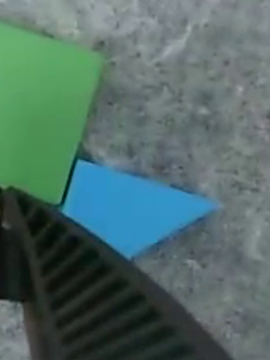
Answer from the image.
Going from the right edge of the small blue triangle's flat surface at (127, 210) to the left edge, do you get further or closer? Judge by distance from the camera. Closer.
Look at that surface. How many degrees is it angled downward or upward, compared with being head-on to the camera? Down by 3°.
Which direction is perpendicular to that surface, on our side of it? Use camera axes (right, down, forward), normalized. [0.22, 0.01, -0.98]
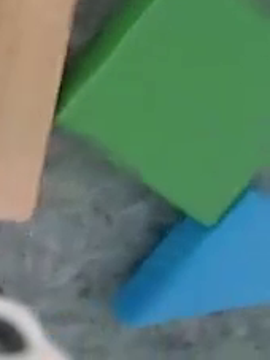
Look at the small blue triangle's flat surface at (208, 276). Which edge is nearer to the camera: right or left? Left.
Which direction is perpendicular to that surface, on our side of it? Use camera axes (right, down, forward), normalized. [0.44, 0.41, -0.80]
